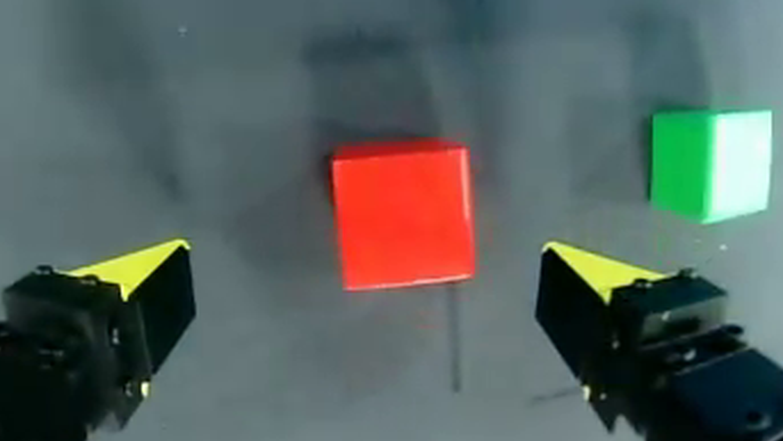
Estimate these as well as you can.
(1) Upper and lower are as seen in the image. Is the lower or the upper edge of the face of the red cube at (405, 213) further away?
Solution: Lower.
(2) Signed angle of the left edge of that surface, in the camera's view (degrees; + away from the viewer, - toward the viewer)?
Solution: -5
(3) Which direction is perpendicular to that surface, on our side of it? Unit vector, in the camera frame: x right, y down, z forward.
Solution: [0.05, 0.25, -0.97]
